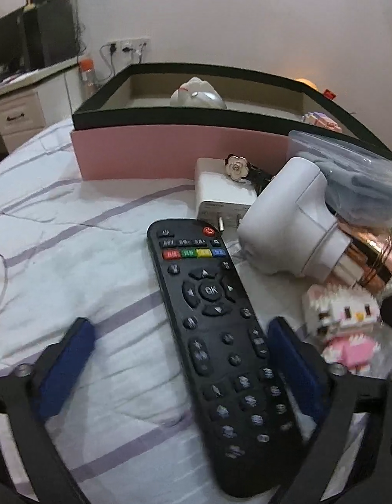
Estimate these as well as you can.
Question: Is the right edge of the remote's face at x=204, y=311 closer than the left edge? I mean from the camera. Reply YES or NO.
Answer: NO

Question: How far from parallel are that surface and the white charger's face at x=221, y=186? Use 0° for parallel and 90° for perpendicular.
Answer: 6 degrees

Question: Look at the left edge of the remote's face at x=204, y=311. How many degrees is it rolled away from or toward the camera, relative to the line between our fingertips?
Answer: toward the camera by 4 degrees

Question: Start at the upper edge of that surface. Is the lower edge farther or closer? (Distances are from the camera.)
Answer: closer

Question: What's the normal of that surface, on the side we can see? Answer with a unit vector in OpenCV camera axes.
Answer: (0.15, -0.63, -0.76)

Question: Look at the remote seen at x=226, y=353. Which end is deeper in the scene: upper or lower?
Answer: the upper end

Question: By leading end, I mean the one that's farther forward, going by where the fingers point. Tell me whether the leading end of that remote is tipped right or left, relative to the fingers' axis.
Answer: left

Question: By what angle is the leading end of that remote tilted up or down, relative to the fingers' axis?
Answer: up by 35 degrees

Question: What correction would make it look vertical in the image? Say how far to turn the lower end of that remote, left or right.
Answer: turn it left by 21 degrees

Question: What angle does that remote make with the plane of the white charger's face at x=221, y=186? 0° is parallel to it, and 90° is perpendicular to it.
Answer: 5 degrees

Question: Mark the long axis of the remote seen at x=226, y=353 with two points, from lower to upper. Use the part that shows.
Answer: x=275, y=487 and x=171, y=215

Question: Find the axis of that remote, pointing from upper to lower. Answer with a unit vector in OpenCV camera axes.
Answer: (0.32, 0.74, -0.60)

